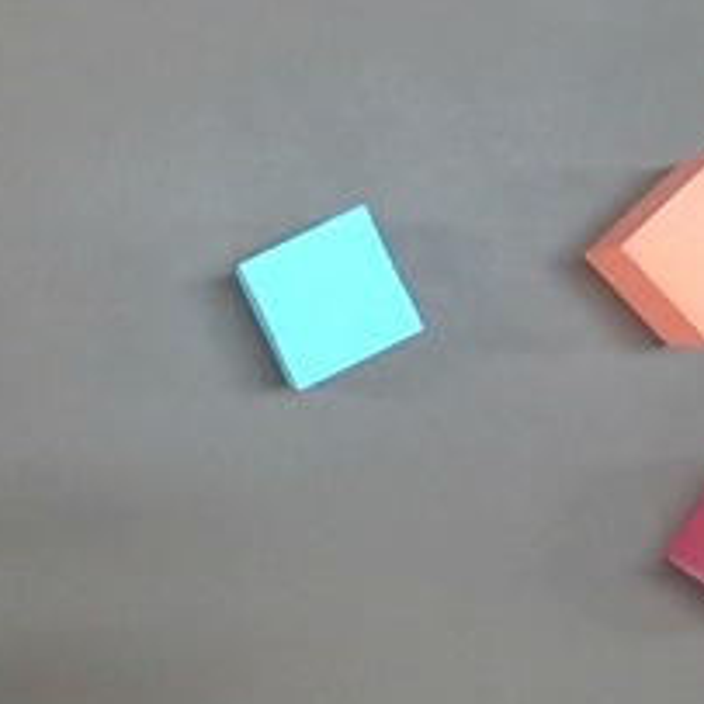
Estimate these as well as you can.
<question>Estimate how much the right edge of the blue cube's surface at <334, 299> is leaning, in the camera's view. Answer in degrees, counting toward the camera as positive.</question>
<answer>-4</answer>
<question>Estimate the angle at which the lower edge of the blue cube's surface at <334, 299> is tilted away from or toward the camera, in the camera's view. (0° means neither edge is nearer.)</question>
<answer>Toward the camera by 2°.</answer>
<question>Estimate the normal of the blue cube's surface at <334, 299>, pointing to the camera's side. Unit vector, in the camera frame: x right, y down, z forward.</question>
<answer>(0.08, 0.01, -1.00)</answer>
